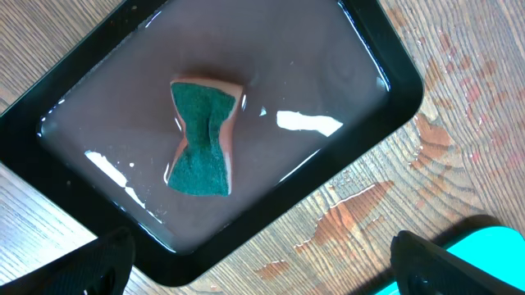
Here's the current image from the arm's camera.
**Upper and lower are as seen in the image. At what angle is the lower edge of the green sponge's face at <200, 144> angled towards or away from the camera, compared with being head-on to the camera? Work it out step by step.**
Normal (right, down, forward): (-0.02, 0.28, -0.96)
Result: 16° away from the camera

